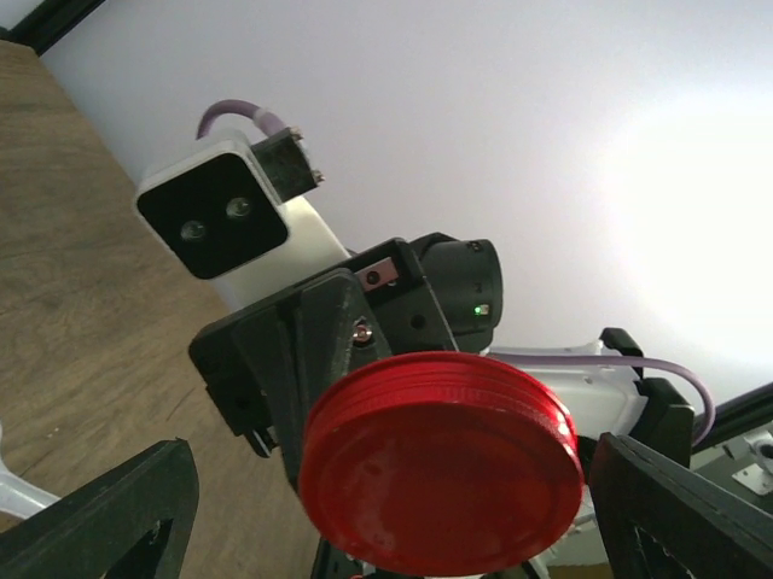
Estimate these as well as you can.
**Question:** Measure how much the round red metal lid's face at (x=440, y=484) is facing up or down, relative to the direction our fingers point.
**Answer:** 5° down.

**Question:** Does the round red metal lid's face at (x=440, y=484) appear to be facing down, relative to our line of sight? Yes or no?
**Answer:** Yes.

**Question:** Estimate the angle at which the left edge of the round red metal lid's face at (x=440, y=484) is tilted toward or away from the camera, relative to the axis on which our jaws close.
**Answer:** 4° away.

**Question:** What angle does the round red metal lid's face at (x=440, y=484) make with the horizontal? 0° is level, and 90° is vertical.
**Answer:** 82°.

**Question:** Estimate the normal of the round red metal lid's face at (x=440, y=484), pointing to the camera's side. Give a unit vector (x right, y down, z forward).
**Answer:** (-0.08, 0.49, -0.87)

